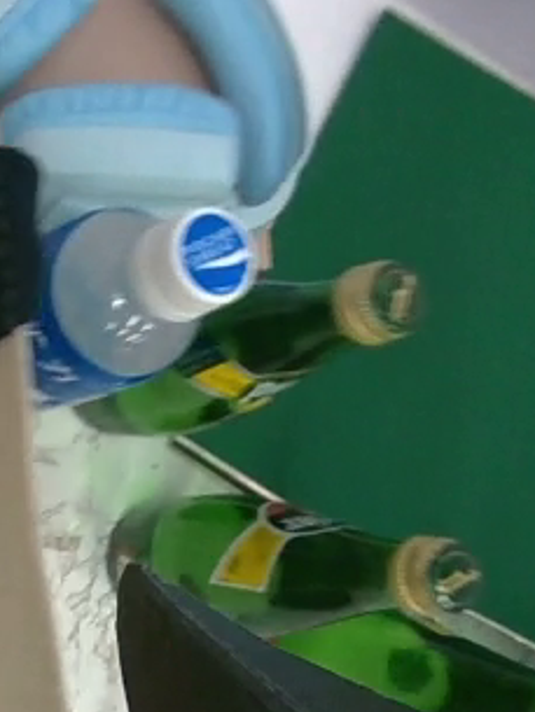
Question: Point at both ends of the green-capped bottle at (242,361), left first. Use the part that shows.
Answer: (90,440) and (413,272)

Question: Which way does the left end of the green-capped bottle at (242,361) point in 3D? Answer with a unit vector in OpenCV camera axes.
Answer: (-0.67, 0.35, 0.66)

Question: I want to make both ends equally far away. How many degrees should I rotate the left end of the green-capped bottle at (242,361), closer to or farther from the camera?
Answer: Turn it closer to the camera by 44°.

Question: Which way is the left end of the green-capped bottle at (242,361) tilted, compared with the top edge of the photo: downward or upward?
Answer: Down.

